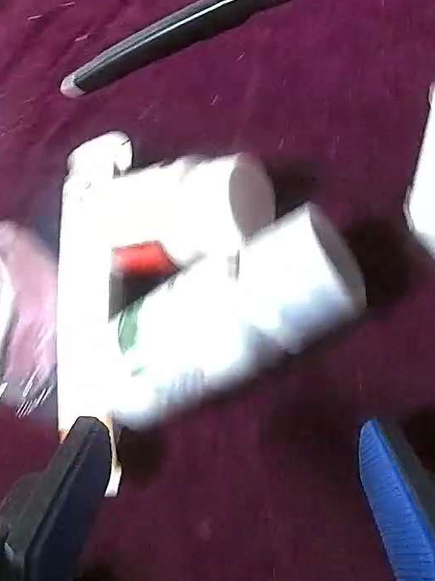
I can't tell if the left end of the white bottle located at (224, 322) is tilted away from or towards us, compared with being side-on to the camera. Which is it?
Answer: away
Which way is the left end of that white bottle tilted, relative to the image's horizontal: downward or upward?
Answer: down
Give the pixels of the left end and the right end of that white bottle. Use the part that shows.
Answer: (101, 396) and (347, 247)
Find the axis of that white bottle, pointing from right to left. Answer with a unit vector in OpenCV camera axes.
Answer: x=-0.78, y=0.50, z=0.39
